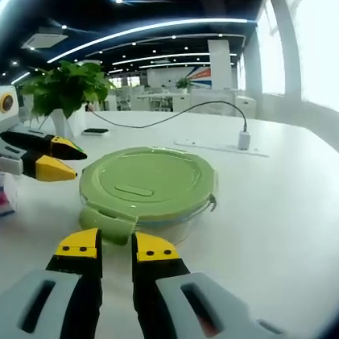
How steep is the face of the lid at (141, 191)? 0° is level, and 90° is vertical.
1°.
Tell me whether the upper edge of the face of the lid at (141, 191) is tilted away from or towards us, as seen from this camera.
Away.
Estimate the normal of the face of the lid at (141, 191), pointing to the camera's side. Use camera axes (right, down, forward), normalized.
[0.05, -0.88, -0.47]
